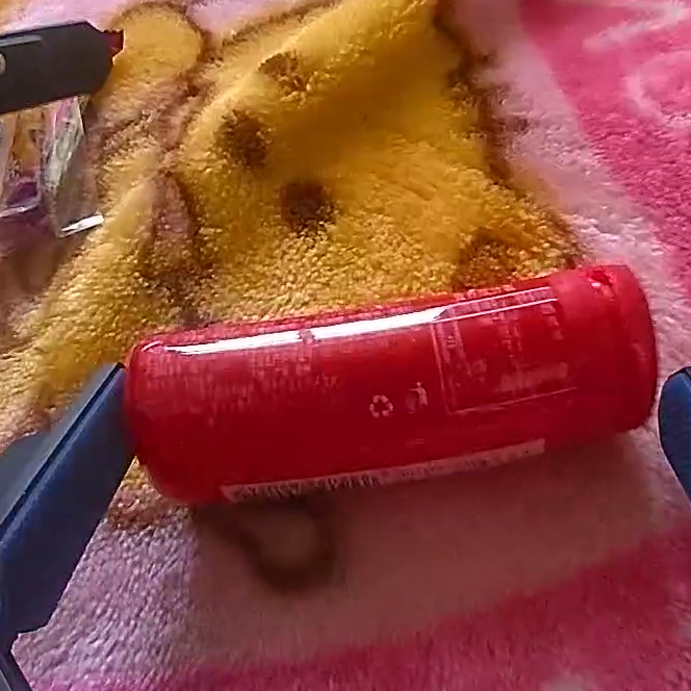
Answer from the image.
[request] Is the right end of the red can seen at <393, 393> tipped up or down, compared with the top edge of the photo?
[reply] Up.
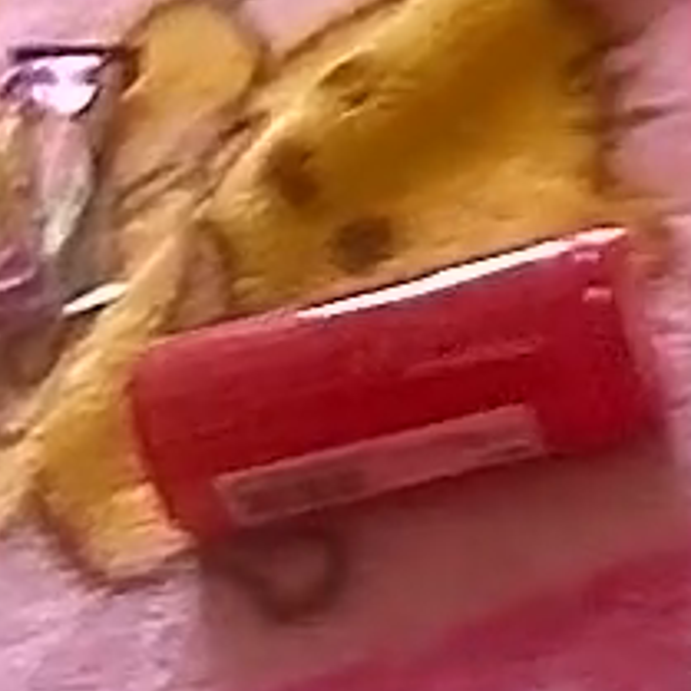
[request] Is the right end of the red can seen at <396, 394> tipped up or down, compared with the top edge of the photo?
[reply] Up.
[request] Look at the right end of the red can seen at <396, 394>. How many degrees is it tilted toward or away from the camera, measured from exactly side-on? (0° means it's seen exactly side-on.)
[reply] 14° toward the camera.
